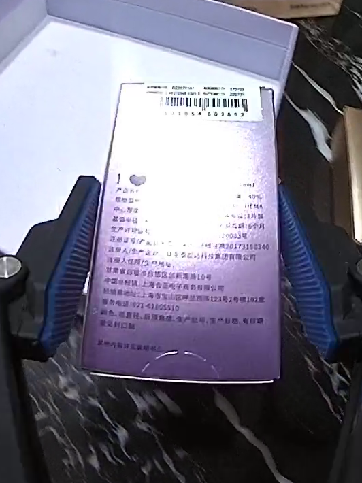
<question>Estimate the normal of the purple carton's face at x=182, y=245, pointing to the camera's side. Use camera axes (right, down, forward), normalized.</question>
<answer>(-0.02, -0.25, -0.97)</answer>
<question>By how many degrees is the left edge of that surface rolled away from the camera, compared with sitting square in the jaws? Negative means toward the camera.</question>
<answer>2</answer>
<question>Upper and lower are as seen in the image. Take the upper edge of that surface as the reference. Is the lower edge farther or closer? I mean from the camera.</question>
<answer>Closer.</answer>
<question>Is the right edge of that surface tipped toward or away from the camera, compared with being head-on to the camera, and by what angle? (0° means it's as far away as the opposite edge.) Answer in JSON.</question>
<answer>{"direction": "toward", "degrees": 1}</answer>
